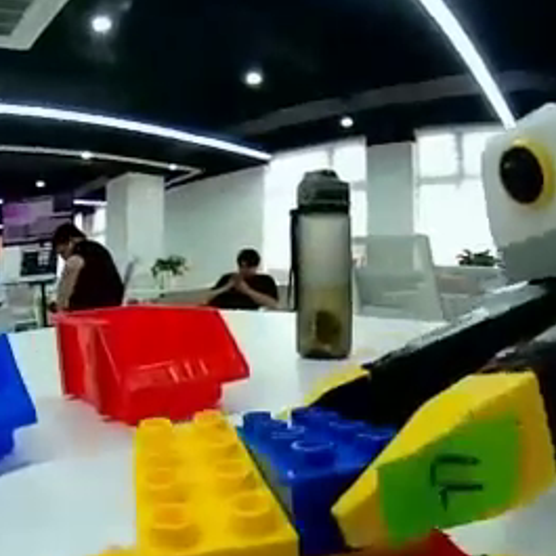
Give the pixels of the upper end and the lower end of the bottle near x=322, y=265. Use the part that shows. x=320, y=170 and x=324, y=359
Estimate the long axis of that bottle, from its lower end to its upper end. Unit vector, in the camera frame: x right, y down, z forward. x=-0.03, y=-1.00, z=-0.02
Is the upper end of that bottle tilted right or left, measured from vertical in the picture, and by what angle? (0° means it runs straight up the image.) 1 degree left.
